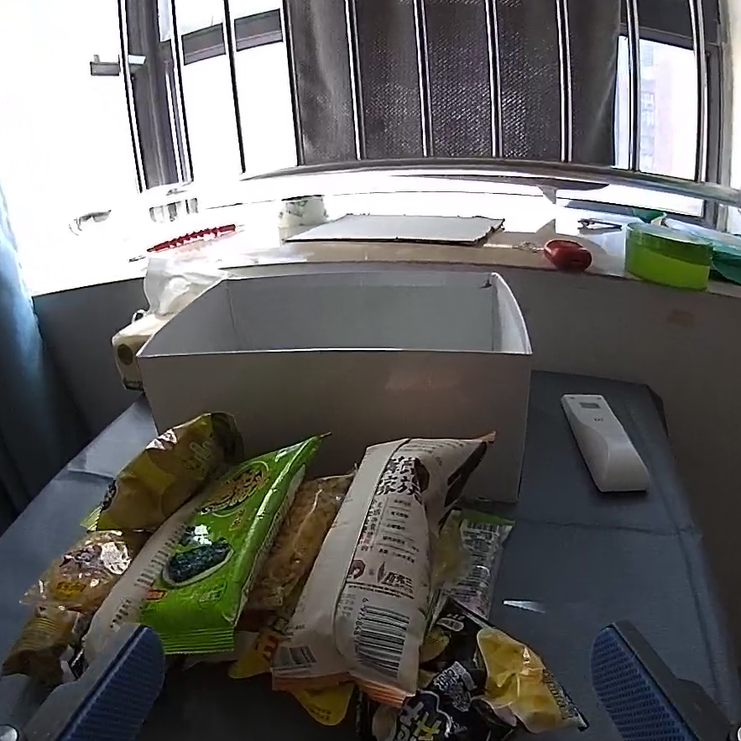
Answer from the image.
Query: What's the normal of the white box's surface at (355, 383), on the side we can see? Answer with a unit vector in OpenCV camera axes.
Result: [-0.18, 0.40, -0.90]
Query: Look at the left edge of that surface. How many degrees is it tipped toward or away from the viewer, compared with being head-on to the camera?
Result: Away by 13°
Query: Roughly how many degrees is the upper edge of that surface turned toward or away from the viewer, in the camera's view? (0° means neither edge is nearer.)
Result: Toward by 25°
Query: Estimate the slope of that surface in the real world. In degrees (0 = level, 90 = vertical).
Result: 88°
